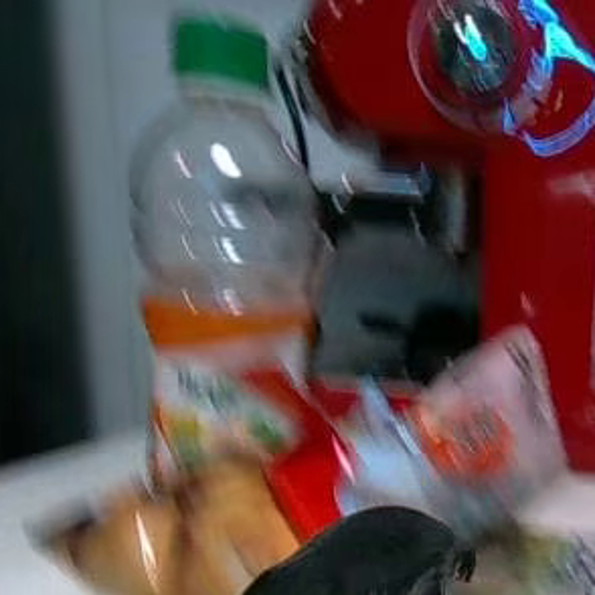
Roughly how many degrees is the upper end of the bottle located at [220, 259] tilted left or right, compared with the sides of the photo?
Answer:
2 deg right.
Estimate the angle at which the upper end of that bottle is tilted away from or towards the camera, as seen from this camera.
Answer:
8 deg away.
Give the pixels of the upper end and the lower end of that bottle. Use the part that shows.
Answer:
[230, 20] and [211, 476]
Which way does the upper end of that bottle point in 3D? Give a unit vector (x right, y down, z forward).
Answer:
[0.08, -0.99, 0.11]
